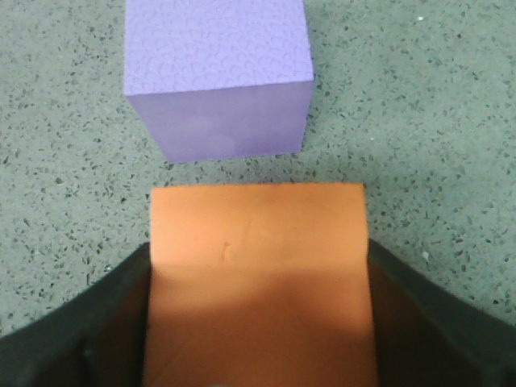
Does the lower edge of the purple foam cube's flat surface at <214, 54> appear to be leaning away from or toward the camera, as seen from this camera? Toward.
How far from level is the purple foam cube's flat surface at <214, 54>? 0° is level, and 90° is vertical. 1°.
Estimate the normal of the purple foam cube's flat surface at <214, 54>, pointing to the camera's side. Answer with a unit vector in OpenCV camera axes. x=-0.05, y=-0.28, z=-0.96
